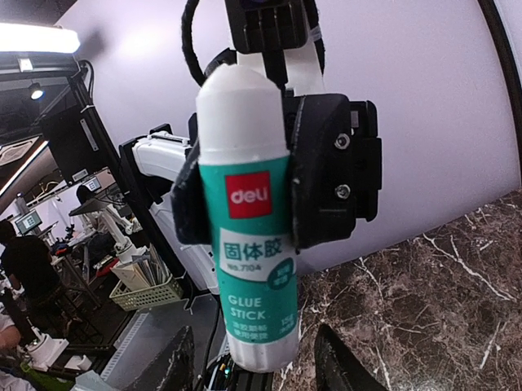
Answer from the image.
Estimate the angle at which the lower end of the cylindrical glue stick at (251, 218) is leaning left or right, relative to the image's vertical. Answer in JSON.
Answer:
{"direction": "right", "degrees": 7}
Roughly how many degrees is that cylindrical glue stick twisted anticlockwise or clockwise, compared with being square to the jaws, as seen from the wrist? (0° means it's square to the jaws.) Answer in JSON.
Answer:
{"direction": "anticlockwise", "degrees": 6}
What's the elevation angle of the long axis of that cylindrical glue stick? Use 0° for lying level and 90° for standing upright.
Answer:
70 deg.
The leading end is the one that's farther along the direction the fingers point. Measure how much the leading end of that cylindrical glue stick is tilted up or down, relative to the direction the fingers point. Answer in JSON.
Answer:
{"direction": "up", "degrees": 75}
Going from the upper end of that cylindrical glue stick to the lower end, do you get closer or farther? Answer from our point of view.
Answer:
Farther.
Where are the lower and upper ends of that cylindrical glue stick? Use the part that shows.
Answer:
(269, 371) and (234, 64)
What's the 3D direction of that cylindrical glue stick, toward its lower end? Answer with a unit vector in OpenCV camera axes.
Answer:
[0.10, 0.98, 0.19]
